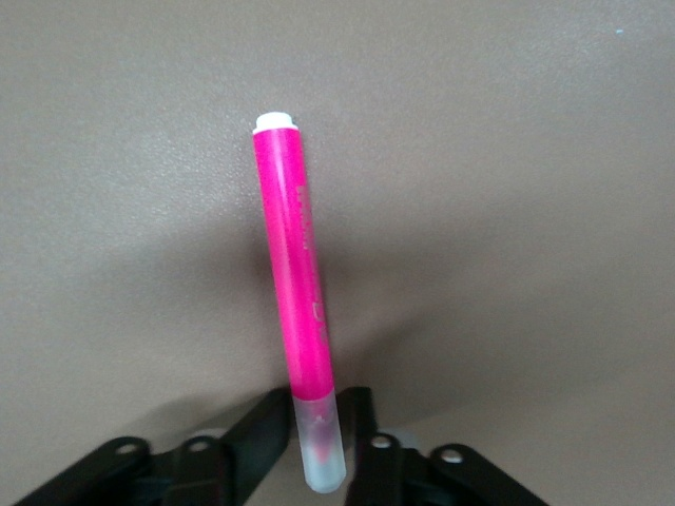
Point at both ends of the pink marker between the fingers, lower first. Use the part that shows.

(327, 492) and (272, 112)

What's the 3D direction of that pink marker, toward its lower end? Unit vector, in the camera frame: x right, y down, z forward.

[0.12, 0.98, 0.14]

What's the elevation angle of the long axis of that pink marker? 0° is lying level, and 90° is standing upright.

0 degrees

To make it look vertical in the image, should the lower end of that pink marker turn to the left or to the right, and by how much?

turn it 8 degrees left

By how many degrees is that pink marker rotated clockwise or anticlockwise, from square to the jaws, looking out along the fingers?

6 degrees anticlockwise

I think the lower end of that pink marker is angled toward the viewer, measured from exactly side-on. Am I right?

nope

